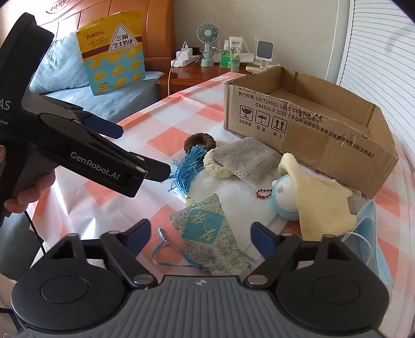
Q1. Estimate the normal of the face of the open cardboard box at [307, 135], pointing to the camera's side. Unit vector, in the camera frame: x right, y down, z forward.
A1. [-0.60, 0.55, -0.57]

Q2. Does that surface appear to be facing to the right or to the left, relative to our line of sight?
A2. To the left

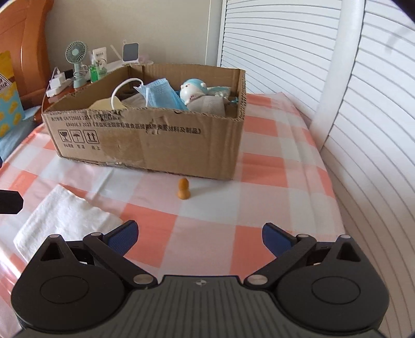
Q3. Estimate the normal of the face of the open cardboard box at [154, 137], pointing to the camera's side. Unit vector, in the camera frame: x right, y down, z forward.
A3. [-0.15, 0.66, -0.74]

